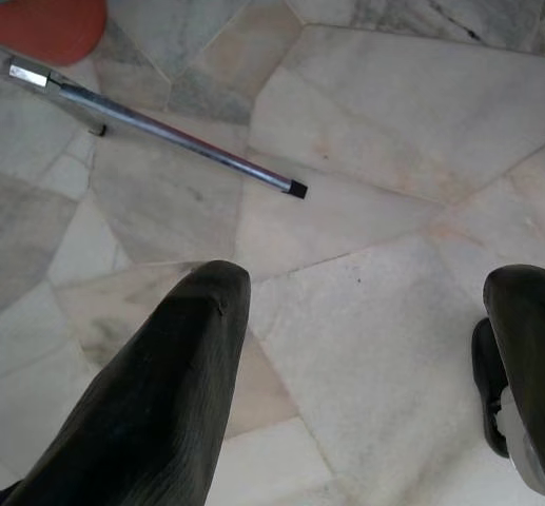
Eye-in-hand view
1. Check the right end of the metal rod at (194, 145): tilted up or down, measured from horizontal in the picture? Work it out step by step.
Ends: right (306, 192); left (56, 85)
Result: Down.
